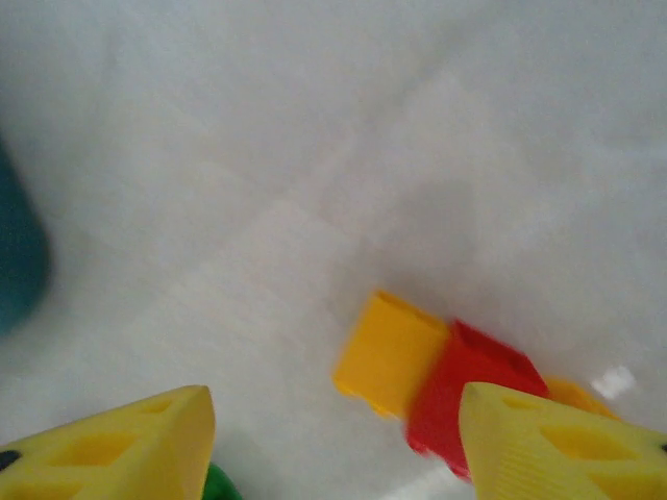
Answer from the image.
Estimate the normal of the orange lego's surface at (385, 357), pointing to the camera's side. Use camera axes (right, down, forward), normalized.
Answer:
[-0.25, 0.08, -0.96]
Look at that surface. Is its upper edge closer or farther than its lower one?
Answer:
closer
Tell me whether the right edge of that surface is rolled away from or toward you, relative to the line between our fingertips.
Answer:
toward me
